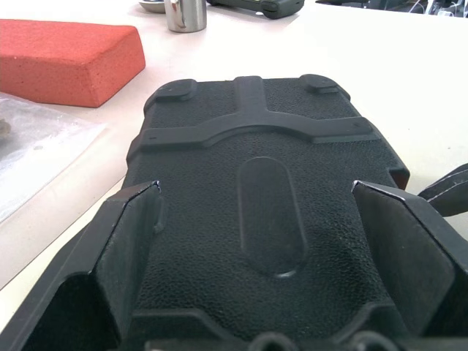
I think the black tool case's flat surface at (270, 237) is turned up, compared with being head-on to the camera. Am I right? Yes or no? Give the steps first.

Normal (right, down, forward): [-0.04, -0.73, -0.68]
Result: yes

